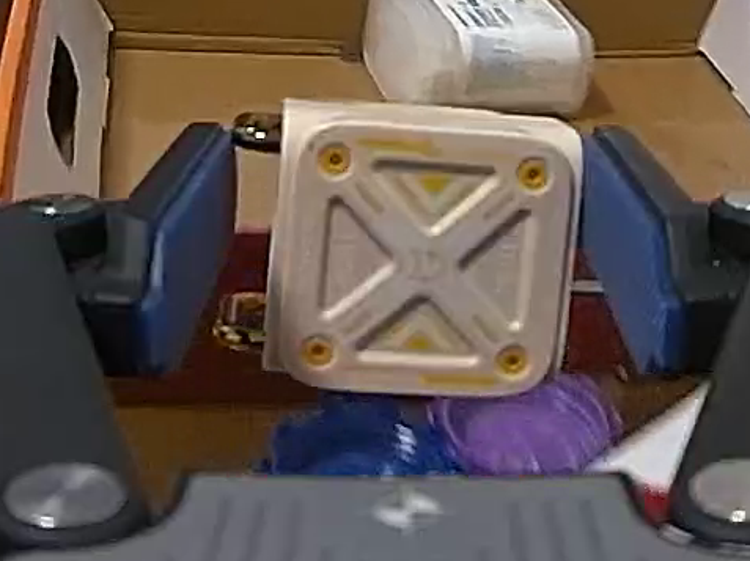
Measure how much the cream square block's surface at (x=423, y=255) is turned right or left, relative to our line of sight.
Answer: Right by 3 deg.
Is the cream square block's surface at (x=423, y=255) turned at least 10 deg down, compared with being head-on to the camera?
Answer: Yes.
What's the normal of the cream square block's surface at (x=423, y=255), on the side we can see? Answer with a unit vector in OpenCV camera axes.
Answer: (0.01, 0.37, -0.93)
